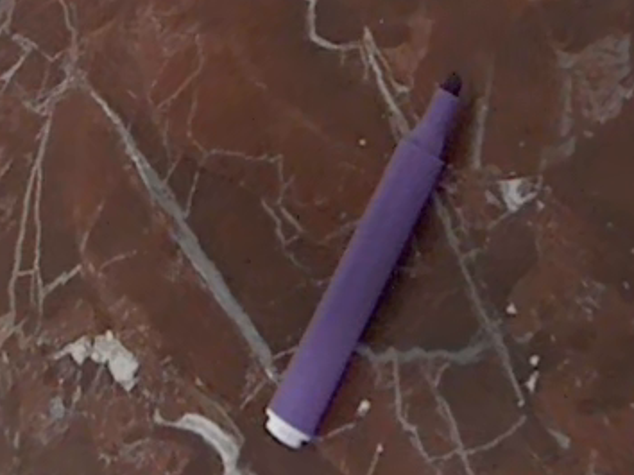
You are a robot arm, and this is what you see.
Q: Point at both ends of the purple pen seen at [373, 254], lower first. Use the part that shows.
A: [281, 441] and [460, 75]
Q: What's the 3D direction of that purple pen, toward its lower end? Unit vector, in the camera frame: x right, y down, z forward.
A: [-0.49, 0.87, 0.05]
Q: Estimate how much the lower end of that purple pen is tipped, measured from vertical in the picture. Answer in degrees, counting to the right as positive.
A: -26
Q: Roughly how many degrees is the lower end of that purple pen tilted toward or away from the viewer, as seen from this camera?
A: 2° away
